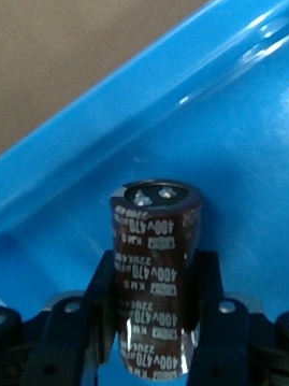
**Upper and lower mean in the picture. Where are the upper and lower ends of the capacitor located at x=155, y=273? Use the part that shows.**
x=155, y=179 and x=156, y=380

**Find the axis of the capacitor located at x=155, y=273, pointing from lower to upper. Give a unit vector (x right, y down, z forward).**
(-0.01, -0.96, -0.26)

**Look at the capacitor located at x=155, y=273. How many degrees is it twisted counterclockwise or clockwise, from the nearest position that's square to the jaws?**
2 degrees clockwise

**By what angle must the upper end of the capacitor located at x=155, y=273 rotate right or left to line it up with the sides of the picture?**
0 degrees

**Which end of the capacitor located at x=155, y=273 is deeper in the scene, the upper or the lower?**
The lower end

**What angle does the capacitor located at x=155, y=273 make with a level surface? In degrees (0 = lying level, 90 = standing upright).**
7 degrees

